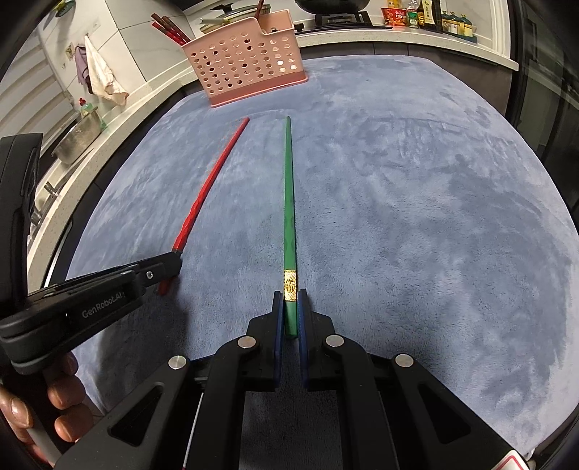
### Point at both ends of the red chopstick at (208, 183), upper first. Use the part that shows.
(248, 117) and (176, 252)

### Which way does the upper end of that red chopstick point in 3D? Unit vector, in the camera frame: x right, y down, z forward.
(0.18, -0.84, 0.51)

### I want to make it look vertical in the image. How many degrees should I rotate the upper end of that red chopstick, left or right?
Turn it 28° left.

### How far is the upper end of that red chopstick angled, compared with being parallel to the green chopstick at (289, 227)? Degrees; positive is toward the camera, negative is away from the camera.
9

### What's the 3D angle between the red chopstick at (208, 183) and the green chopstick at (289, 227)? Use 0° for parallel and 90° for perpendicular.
12°.

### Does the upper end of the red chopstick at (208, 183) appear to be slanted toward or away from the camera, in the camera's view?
Away from the camera.

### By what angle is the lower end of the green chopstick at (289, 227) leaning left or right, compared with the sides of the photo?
1° right.

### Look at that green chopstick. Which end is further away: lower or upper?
The upper end.

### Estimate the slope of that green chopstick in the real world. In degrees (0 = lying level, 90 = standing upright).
1°.

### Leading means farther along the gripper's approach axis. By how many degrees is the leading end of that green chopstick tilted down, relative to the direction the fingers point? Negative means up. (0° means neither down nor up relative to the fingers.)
-43

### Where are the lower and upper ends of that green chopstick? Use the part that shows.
(291, 337) and (287, 116)

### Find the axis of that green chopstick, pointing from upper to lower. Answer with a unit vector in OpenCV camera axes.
(0.01, 0.82, -0.57)

